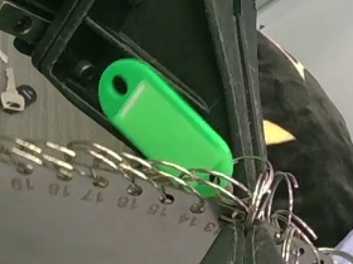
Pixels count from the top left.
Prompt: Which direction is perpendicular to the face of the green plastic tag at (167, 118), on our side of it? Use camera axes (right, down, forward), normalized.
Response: (-0.34, 0.04, -0.94)

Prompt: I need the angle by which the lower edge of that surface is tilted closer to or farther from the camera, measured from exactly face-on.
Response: Farther from the camera by 1°.

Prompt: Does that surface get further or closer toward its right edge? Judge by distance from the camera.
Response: Closer.

